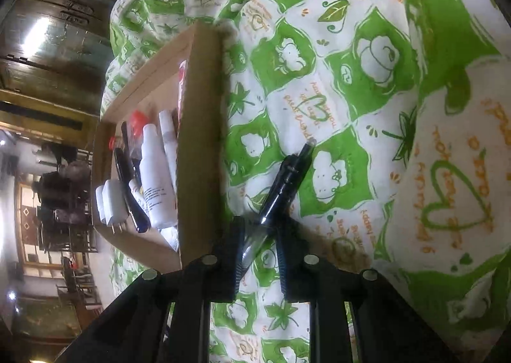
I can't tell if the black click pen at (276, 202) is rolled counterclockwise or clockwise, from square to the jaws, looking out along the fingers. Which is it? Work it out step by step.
Ends: upper (309, 136); lower (240, 266)
Axis, lower to upper (right, down, forward): x=0.42, y=-0.87, z=-0.27
Fingers: x=0.00, y=-0.30, z=0.95
Result: CW
